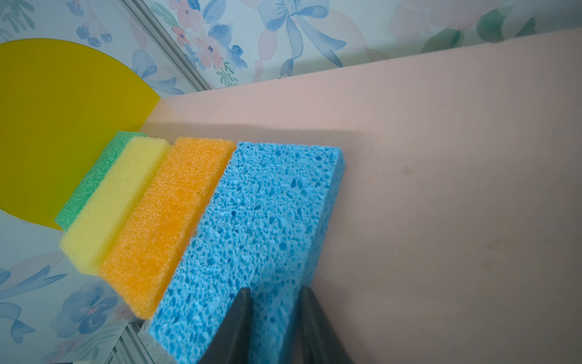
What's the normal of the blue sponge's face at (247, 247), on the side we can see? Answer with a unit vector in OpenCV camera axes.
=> (-0.34, -0.48, -0.81)
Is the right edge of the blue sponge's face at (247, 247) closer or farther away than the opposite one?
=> Closer
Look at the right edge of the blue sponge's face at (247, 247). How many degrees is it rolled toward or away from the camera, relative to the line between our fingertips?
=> 24° toward the camera
